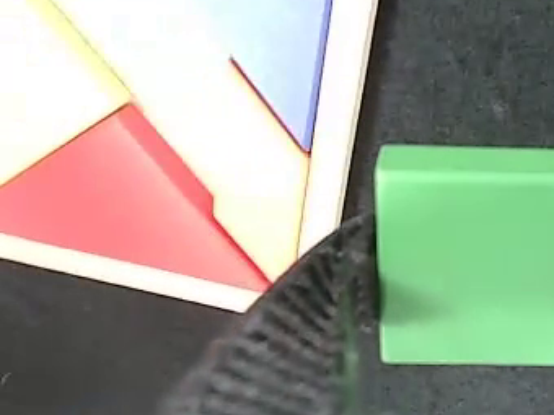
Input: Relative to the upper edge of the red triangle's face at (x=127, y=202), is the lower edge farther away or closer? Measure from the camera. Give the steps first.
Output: Normal (right, down, forward): (-0.32, 0.53, -0.79)
Result: Farther away
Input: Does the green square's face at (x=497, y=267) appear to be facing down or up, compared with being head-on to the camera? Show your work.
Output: Normal (right, down, forward): (-0.25, 0.52, -0.81)
Result: Down
